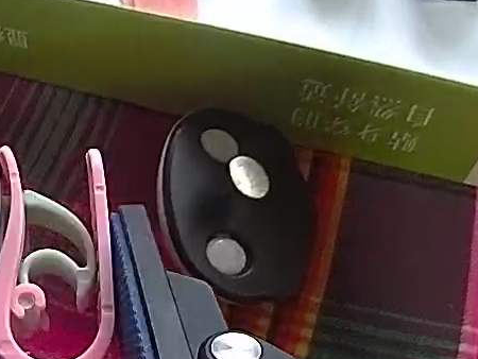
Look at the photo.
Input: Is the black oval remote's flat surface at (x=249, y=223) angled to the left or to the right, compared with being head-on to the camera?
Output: To the right
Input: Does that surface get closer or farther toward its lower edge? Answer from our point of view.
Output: Closer
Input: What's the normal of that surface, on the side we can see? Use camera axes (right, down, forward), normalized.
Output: (0.55, -0.37, -0.75)
